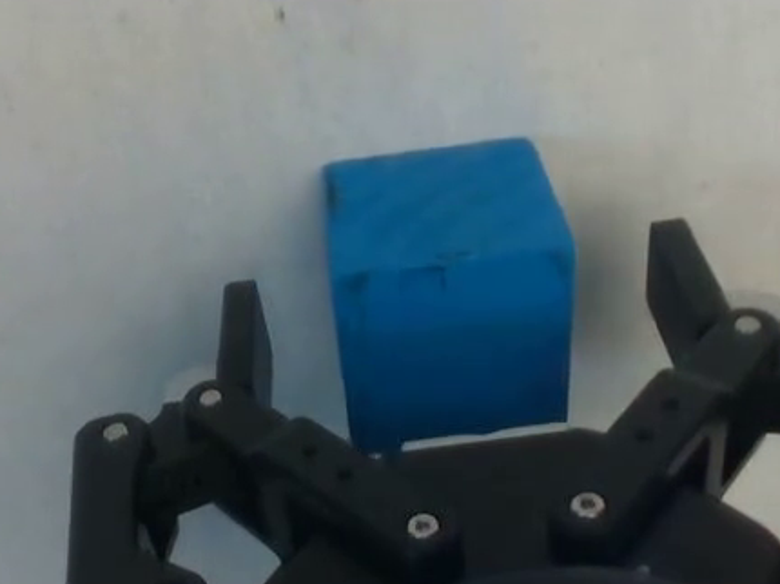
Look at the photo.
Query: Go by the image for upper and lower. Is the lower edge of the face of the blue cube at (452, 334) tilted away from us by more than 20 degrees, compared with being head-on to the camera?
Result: Yes.
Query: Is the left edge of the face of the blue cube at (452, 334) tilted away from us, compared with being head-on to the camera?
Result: No.
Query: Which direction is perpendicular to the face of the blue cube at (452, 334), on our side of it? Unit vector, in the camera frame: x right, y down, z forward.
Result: [0.07, 0.51, -0.86]
